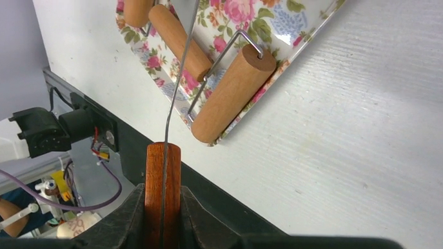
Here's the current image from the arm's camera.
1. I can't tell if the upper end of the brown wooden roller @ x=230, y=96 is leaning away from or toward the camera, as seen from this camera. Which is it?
Toward
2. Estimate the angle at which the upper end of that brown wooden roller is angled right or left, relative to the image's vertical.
36 deg right
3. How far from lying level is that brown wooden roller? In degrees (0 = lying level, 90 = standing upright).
1 deg
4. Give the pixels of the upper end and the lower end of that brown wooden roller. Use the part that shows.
x=265, y=48 and x=199, y=140
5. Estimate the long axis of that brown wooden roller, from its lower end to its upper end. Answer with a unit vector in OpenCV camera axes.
[0.44, -0.58, -0.69]
